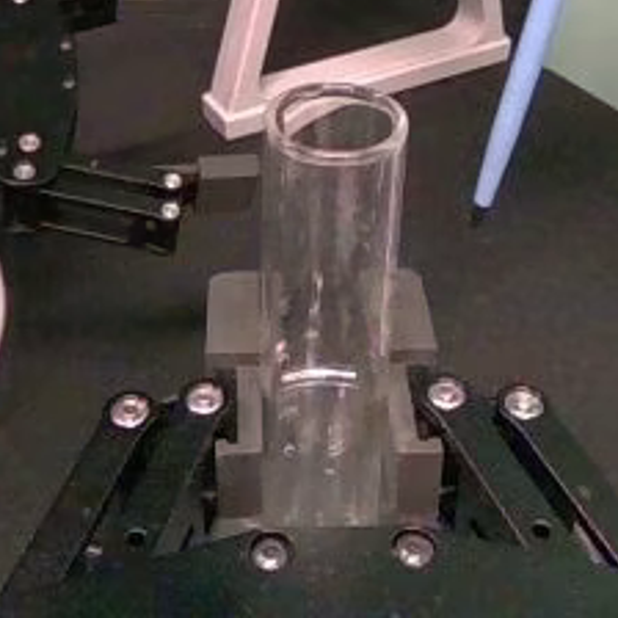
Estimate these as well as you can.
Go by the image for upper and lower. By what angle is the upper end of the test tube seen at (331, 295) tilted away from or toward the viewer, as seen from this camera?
30° toward
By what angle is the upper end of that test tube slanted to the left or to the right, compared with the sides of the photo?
2° right
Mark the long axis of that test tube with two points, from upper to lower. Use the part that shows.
(339, 84) and (322, 529)
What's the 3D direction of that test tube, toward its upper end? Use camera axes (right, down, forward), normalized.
x=0.04, y=-0.87, z=-0.49
